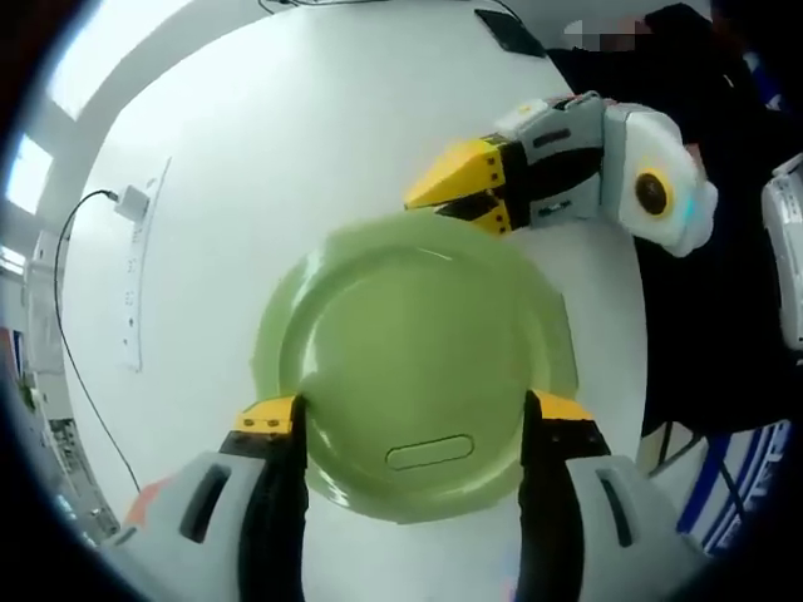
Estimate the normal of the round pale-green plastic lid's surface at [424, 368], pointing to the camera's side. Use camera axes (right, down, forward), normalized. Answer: [-0.04, -0.06, -1.00]
